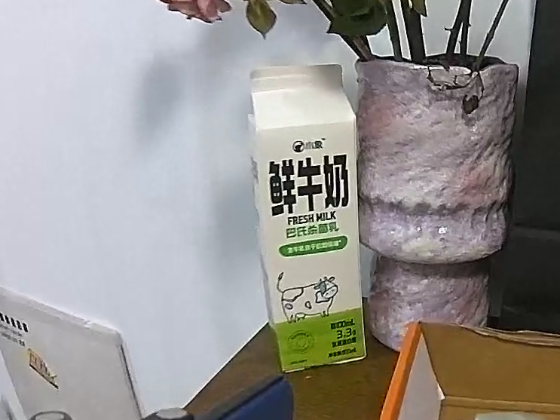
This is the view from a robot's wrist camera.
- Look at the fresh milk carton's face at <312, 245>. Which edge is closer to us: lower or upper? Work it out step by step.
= Normal (right, down, forward): (0.14, 0.29, -0.95)
Result: Upper.
